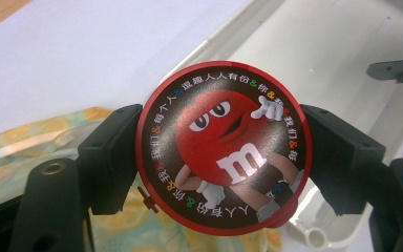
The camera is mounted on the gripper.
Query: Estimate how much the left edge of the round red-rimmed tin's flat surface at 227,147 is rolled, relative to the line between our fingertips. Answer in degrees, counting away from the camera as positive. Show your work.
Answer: Normal (right, down, forward): x=-0.01, y=-0.19, z=-0.98
Line between the fingertips: x=1.00, y=0.00, z=-0.01
Result: 0
